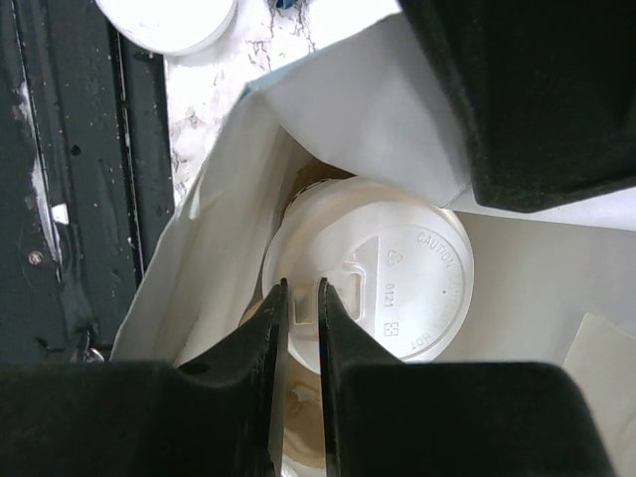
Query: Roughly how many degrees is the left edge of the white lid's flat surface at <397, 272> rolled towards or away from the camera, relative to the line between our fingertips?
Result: Towards by 10 degrees.
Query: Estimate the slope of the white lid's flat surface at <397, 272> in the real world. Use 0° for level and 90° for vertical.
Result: 6 degrees.
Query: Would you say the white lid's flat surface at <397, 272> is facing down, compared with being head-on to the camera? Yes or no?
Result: Yes.
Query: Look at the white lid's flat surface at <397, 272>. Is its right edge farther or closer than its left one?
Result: Farther.
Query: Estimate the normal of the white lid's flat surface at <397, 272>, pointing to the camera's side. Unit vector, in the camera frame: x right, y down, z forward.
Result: (0.18, 0.28, -0.94)
